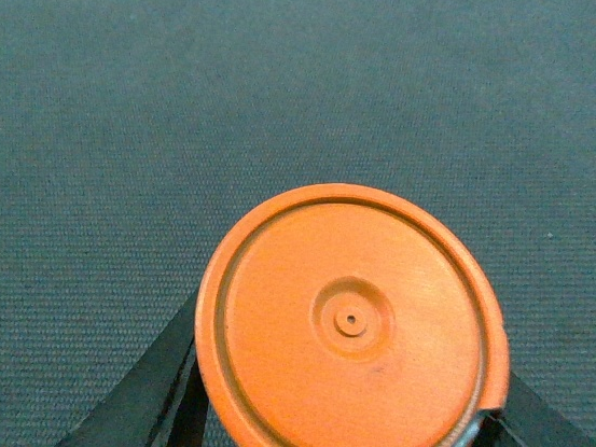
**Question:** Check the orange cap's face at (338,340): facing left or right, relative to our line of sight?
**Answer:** right

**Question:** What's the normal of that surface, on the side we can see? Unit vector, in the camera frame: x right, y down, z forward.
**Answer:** [0.08, -0.32, -0.95]

